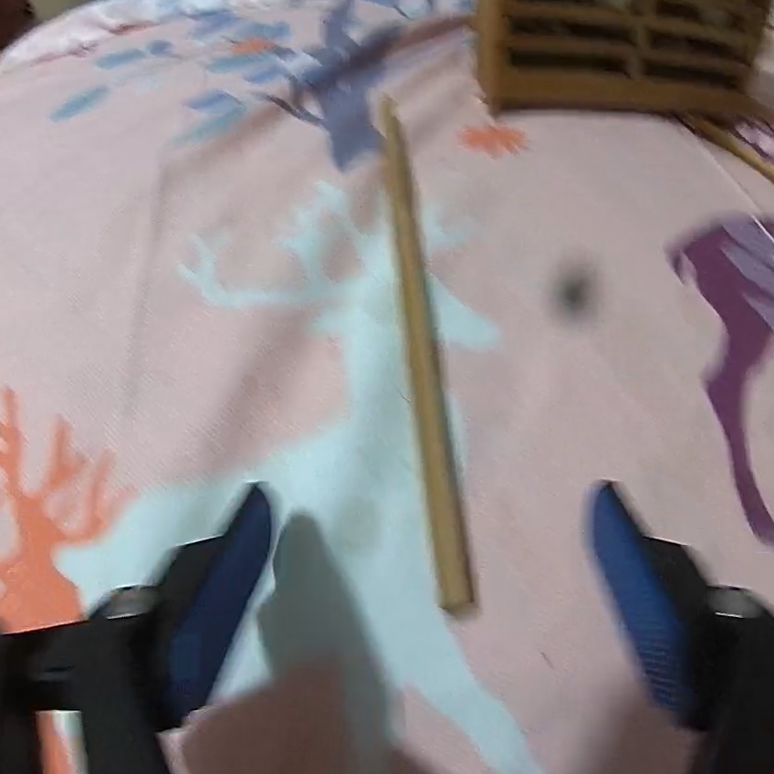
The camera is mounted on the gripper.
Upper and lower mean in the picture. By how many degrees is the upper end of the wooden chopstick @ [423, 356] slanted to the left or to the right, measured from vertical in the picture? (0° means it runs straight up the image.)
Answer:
8° left
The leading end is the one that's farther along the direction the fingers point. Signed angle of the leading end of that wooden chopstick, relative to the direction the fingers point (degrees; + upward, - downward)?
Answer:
38
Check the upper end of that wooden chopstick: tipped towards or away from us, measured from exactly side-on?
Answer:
Away
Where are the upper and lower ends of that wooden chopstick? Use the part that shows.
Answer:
[388, 98] and [460, 615]
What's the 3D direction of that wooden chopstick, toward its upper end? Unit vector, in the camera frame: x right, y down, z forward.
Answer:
x=-0.08, y=-0.84, z=0.54
